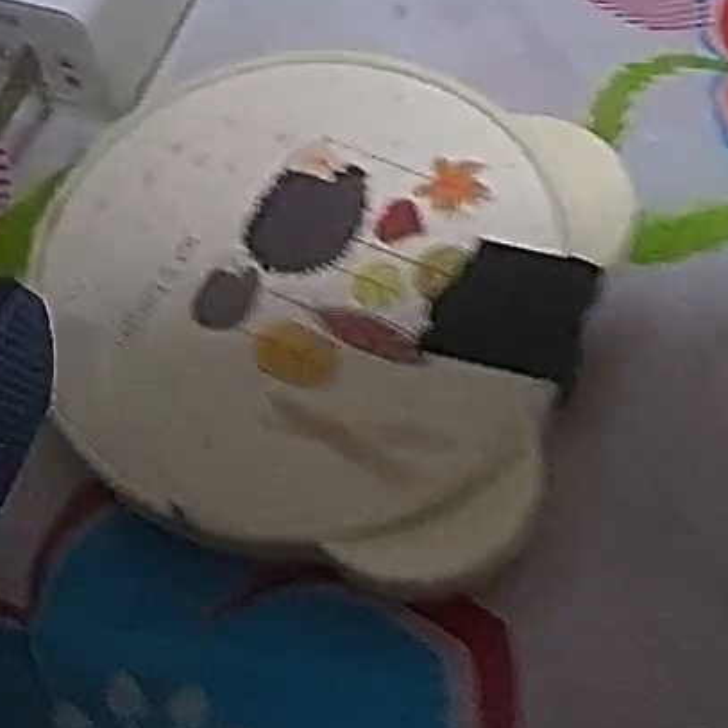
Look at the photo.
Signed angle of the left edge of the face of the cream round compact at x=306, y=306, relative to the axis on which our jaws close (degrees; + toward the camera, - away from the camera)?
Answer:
-3
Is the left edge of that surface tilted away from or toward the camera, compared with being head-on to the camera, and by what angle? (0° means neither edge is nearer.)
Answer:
9° away
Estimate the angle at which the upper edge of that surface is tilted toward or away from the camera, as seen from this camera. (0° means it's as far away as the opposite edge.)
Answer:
27° away
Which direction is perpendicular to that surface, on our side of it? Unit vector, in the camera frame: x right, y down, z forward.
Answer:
[-0.10, -0.41, -0.91]
